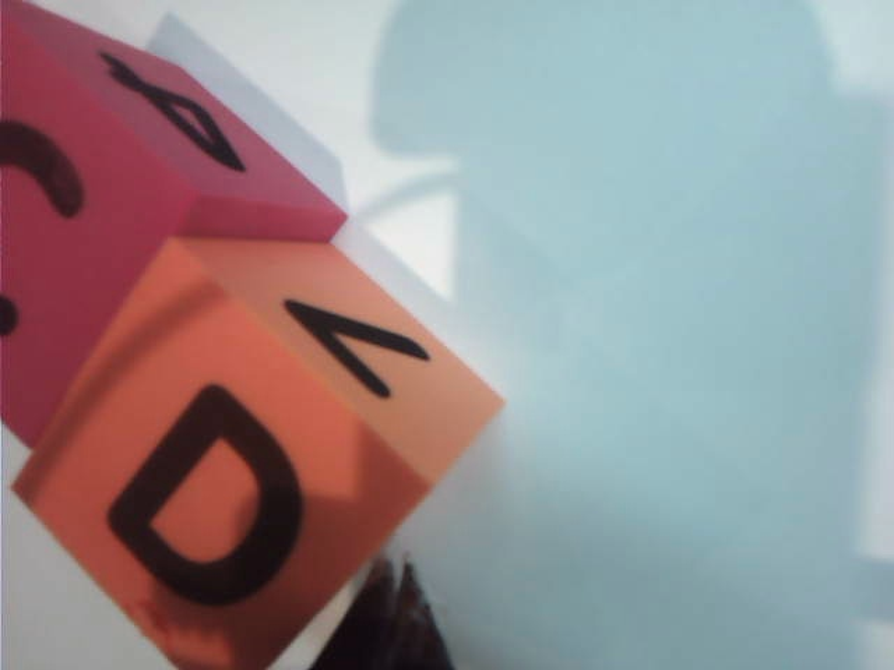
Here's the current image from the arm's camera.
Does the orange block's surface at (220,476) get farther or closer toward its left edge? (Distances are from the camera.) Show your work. Normal (right, down, forward): [-0.26, 0.13, -0.96]
Result: Farther.
